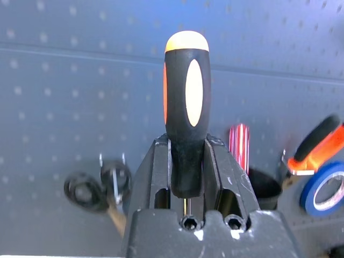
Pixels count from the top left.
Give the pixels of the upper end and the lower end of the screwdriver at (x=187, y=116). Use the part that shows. (x=189, y=30) and (x=185, y=198)
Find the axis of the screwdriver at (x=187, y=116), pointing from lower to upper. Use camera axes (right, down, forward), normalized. x=0.00, y=-0.96, z=-0.27
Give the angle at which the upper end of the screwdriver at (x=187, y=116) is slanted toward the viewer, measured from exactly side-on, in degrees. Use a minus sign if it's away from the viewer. 14
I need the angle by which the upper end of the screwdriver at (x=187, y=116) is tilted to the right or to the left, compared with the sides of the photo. right by 1°
